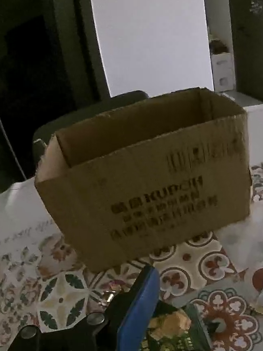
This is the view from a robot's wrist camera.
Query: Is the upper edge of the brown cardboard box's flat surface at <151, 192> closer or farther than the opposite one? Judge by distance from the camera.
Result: Closer.
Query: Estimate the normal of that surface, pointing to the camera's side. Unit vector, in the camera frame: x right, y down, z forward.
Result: [0.12, 0.51, -0.85]
